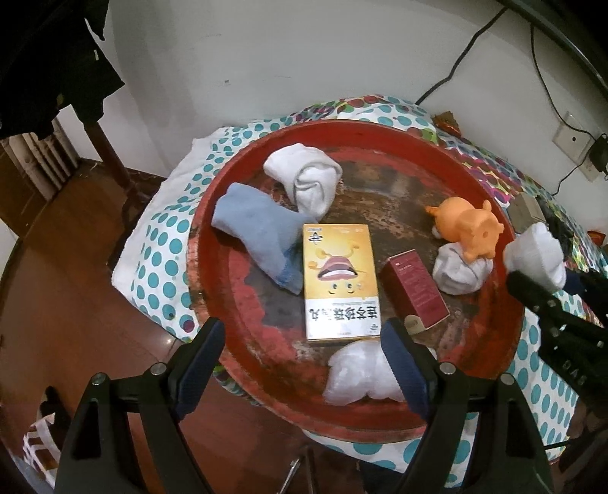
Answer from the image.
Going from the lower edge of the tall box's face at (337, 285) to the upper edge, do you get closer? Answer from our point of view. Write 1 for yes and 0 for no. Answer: 0
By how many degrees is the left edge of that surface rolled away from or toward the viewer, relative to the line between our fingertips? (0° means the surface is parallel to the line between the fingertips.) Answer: 0°.
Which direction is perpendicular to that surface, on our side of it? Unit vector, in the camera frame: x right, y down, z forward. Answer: x=0.03, y=-0.44, z=-0.90
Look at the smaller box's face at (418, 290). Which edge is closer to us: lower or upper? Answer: The lower edge.
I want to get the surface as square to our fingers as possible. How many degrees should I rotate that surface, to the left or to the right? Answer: Turn it to the right by 2°.
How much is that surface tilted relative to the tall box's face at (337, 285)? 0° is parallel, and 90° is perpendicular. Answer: 4°.
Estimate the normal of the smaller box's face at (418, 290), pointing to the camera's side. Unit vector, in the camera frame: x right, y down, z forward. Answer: x=0.00, y=-0.49, z=-0.87
